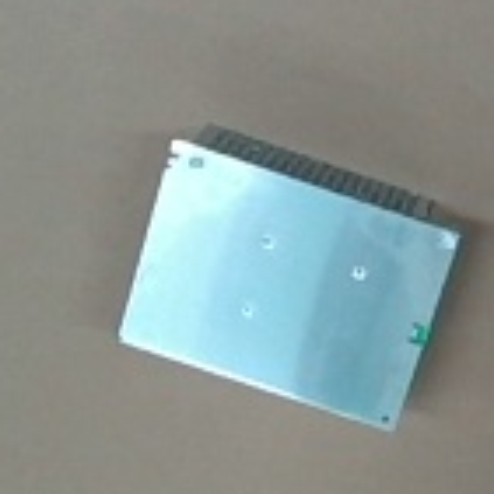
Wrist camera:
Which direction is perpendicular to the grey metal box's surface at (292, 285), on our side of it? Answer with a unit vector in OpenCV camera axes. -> [-0.21, 0.31, -0.93]
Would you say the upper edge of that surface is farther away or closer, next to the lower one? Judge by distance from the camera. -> Closer.
